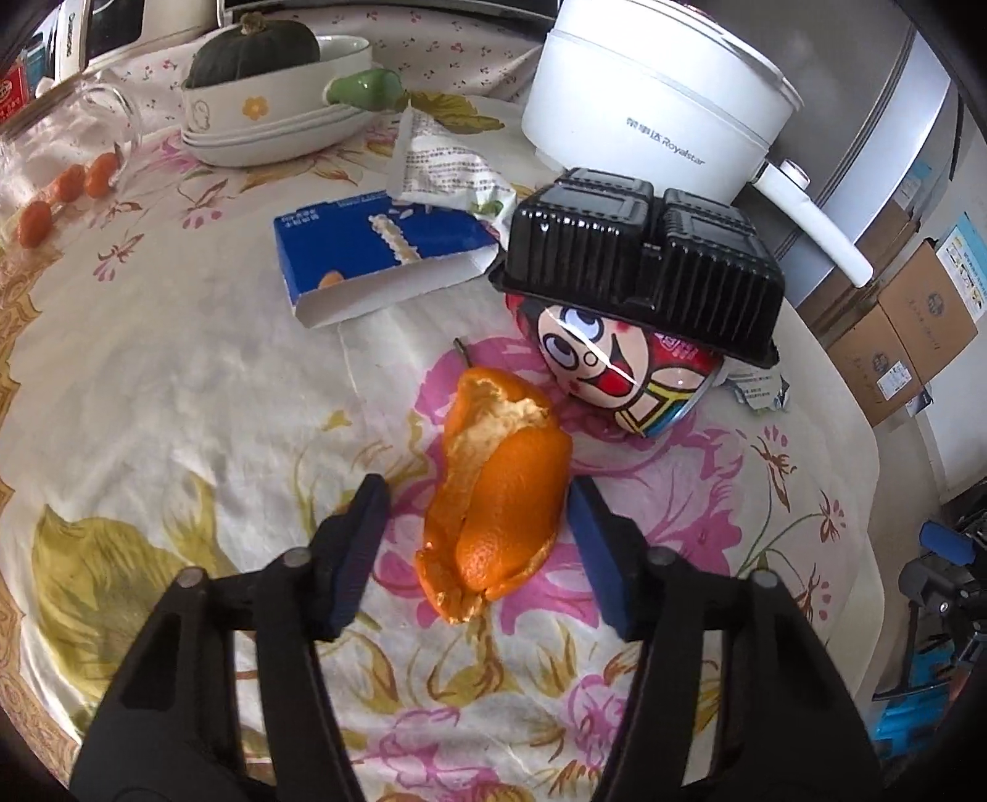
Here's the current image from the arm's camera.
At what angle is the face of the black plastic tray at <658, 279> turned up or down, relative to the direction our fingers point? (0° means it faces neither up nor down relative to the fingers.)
Down by 20 degrees.
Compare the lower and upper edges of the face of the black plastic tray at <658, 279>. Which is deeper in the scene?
Lower.
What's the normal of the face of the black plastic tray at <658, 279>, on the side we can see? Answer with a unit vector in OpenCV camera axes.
(-0.40, 0.54, -0.74)
